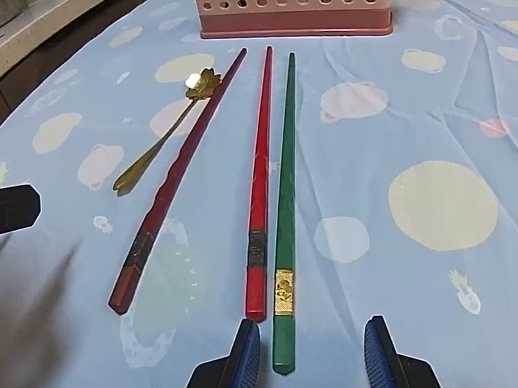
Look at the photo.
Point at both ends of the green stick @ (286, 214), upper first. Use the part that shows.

(293, 53) and (282, 375)

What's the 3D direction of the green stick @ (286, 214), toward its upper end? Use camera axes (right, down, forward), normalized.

[0.07, -0.70, 0.71]

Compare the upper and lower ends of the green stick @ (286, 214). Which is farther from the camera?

The upper end.

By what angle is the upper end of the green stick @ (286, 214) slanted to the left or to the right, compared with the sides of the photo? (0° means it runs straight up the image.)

2 degrees to the right.

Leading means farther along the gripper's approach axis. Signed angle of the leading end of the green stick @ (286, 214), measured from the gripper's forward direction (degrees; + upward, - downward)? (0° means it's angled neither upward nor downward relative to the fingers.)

36

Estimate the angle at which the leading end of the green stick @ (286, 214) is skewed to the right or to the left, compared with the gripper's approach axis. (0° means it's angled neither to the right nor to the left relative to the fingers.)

2 degrees to the left.

